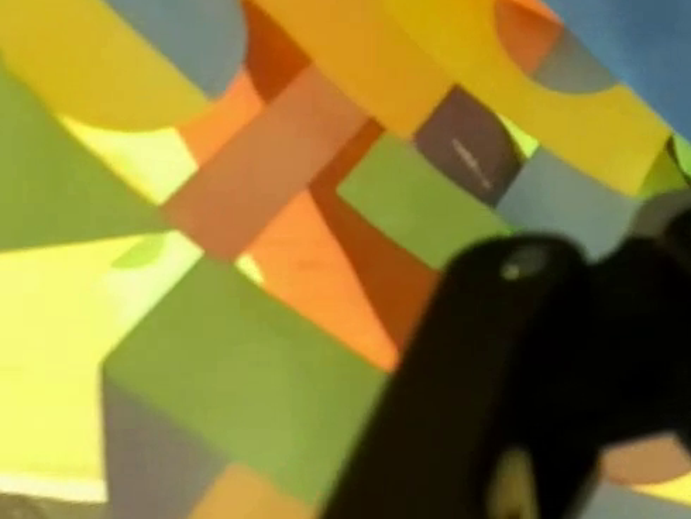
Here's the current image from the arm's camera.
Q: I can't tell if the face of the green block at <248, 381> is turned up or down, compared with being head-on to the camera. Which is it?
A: up
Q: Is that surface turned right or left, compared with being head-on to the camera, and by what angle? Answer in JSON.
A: {"direction": "right", "degrees": 15}
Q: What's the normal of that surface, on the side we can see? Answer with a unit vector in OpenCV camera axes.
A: x=0.32, y=-0.27, z=-0.91
